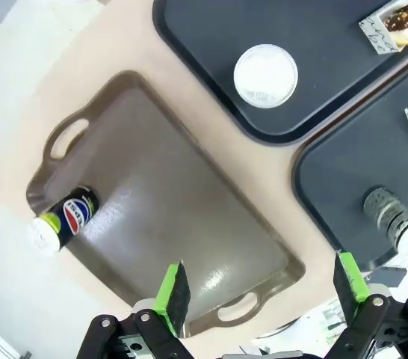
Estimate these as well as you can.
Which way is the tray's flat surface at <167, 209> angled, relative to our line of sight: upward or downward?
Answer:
Downward
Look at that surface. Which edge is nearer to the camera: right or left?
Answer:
The right edge
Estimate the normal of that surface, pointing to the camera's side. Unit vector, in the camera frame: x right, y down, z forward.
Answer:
(-0.09, 0.35, -0.93)
